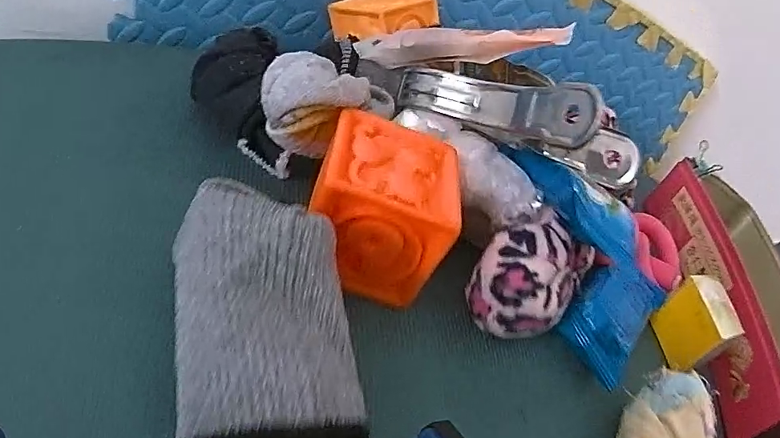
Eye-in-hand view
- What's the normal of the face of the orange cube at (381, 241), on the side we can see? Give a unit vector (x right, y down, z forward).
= x=-0.07, y=0.67, z=-0.74
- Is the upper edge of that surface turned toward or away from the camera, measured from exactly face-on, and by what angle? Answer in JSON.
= {"direction": "toward", "degrees": 45}
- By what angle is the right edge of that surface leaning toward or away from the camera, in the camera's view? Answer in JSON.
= {"direction": "toward", "degrees": 7}
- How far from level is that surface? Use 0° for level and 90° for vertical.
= 88 degrees
